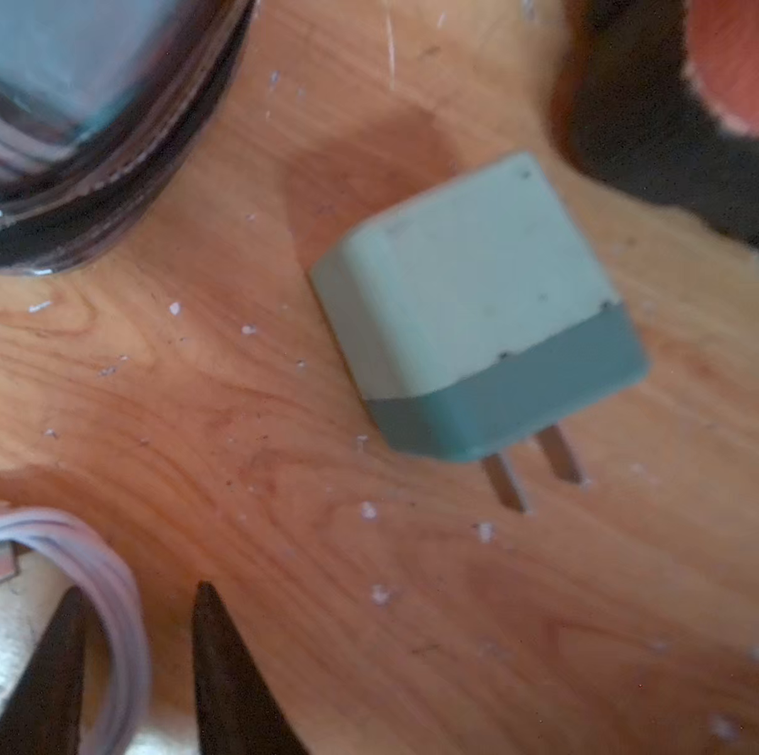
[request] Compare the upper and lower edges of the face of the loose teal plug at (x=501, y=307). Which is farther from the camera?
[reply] The upper edge.
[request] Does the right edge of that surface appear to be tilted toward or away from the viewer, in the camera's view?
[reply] Away.
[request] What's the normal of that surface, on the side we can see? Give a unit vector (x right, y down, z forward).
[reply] [0.40, -0.14, -0.90]
